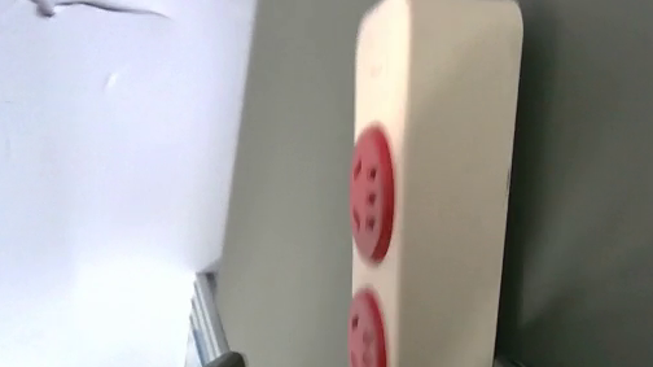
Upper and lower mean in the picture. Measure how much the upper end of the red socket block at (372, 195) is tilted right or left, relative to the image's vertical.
right by 1°

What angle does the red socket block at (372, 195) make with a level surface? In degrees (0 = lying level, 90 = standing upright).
1°

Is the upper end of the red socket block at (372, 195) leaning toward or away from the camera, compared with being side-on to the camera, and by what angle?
toward by 2°

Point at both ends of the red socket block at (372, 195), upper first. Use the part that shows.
(373, 125) and (371, 262)

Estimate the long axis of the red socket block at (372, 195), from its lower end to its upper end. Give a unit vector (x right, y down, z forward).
(0.00, -1.00, -0.02)

